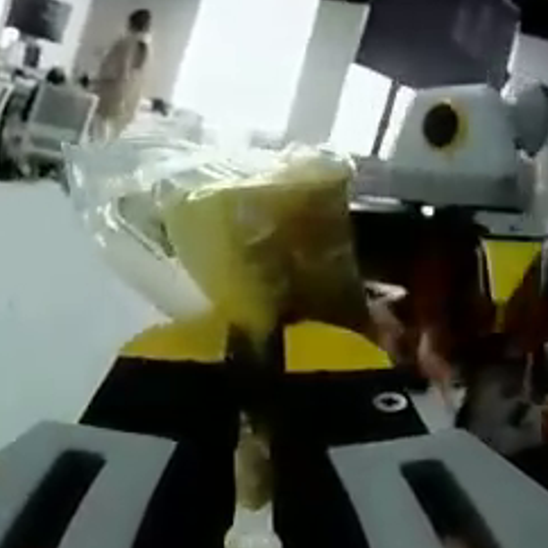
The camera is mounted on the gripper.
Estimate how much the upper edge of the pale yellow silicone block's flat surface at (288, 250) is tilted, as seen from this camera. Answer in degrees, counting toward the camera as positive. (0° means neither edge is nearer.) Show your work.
Normal (right, down, forward): x=0.48, y=0.00, z=-0.88
Result: -3
